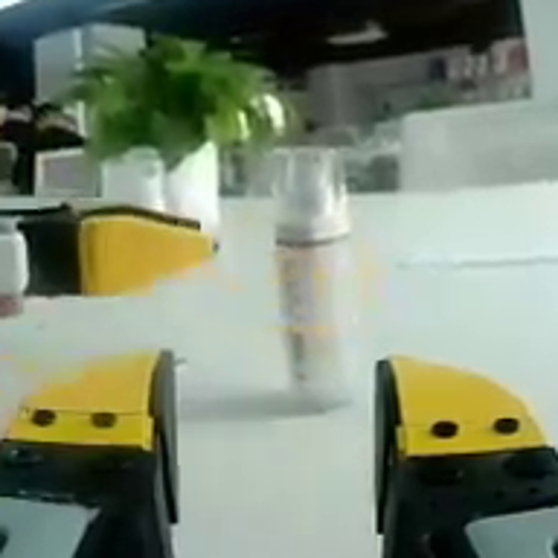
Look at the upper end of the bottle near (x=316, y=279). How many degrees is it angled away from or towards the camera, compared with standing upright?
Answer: Towards the camera by 3 degrees
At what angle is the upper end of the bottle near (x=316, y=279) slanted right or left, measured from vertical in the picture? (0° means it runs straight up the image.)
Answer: Left by 1 degree
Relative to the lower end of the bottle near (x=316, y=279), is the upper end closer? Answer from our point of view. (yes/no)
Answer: Yes
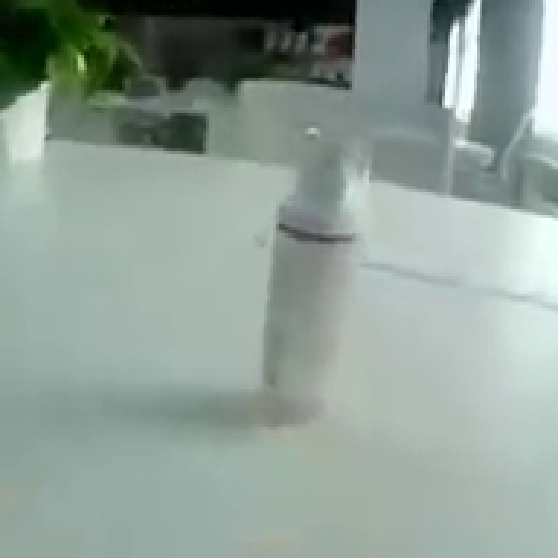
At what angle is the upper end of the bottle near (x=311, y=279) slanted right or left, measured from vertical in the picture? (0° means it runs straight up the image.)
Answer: Right by 8 degrees
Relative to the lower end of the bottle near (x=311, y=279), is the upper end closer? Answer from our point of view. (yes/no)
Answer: Yes
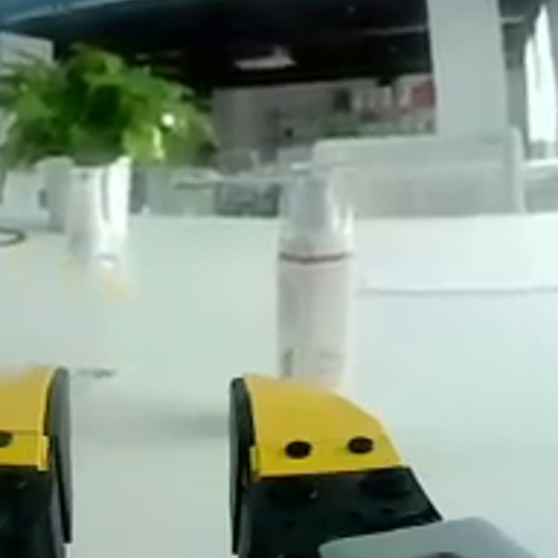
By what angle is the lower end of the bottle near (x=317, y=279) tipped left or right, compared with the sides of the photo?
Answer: Left by 1 degree
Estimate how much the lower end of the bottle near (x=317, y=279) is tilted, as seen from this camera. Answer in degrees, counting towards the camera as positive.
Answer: -6
